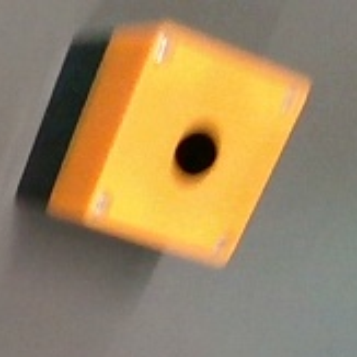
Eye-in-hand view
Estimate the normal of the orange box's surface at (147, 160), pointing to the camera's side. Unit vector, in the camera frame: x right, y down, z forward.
(0.58, 0.11, -0.80)
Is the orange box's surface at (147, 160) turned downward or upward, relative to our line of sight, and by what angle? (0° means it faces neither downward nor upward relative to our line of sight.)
6° down.
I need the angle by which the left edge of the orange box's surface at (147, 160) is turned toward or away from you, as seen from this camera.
34° toward.
